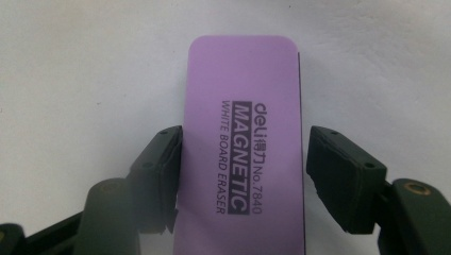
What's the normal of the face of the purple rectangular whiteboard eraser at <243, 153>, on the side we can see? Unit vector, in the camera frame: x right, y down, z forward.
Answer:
[-0.07, -0.16, -0.98]
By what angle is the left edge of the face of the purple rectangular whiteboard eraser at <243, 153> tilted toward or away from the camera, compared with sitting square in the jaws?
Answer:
Away from the camera by 5°
